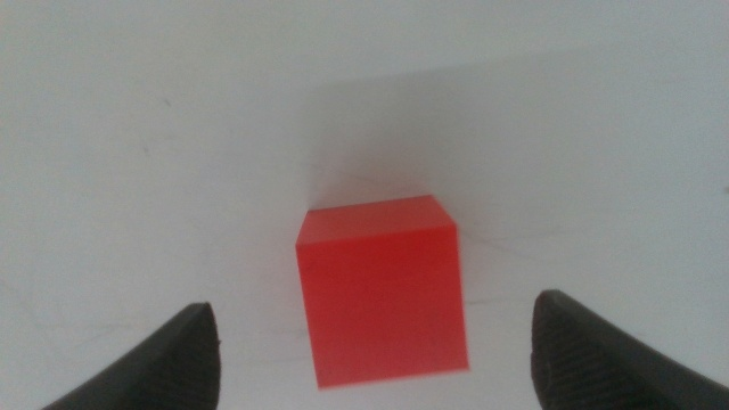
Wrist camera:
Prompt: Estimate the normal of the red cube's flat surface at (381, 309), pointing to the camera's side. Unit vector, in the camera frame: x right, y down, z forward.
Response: x=0.02, y=0.12, z=-0.99

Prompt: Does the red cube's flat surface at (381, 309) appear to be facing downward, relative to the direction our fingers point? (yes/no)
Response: no

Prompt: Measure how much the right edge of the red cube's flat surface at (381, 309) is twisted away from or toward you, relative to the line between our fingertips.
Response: away from me by 2°

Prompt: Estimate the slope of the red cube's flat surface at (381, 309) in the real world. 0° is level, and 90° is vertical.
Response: 4°

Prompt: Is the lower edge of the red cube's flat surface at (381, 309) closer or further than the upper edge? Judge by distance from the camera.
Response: further

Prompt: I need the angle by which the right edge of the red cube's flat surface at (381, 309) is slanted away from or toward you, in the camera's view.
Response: away from me by 3°

